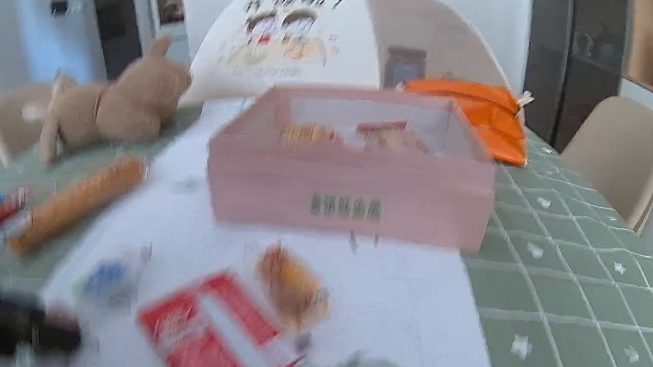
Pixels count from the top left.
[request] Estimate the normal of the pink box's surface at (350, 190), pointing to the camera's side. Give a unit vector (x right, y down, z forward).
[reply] x=-0.14, y=0.41, z=-0.90
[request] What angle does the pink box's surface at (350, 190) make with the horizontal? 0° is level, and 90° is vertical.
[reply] 88 degrees
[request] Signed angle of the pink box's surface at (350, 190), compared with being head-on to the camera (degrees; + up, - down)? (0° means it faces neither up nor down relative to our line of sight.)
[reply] -25
